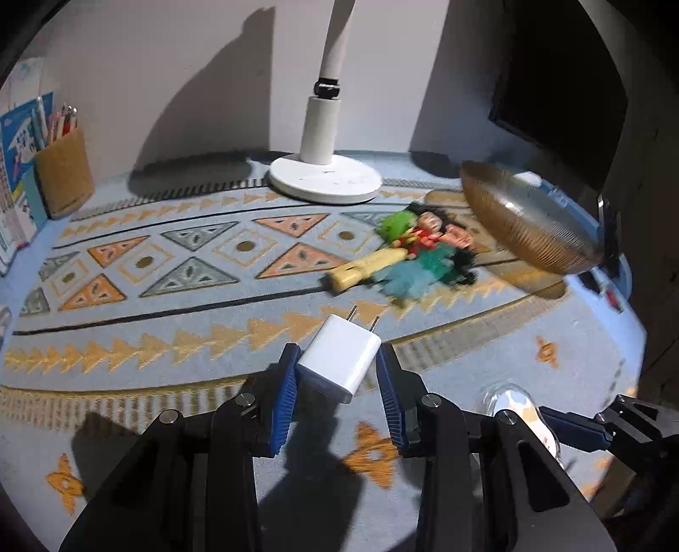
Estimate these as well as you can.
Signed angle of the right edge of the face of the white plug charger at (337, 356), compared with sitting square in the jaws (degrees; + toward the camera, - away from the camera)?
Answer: -3
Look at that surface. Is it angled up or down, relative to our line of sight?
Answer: Up.
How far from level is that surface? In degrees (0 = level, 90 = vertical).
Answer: 9 degrees.
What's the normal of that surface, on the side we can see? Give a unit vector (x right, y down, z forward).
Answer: [0.07, -0.63, -0.77]
